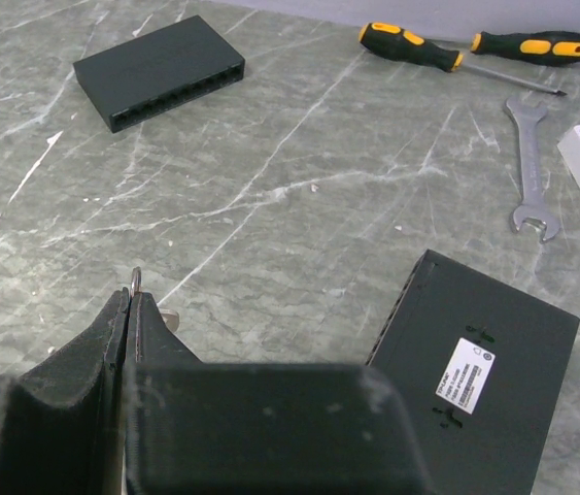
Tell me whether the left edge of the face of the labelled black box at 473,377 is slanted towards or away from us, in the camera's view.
Towards
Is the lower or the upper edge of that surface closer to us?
Lower
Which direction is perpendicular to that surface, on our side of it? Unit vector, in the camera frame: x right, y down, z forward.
(0.17, -0.52, -0.84)
